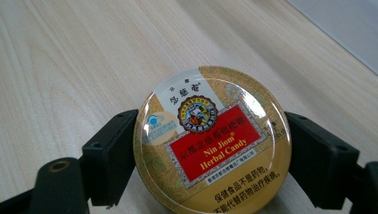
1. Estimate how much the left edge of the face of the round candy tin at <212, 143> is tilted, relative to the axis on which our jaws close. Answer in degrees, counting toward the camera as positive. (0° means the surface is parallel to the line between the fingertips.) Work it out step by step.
Normal (right, down, forward): x=-0.04, y=-0.31, z=-0.95
Line between the fingertips: x=1.00, y=0.01, z=0.01
Result: -3
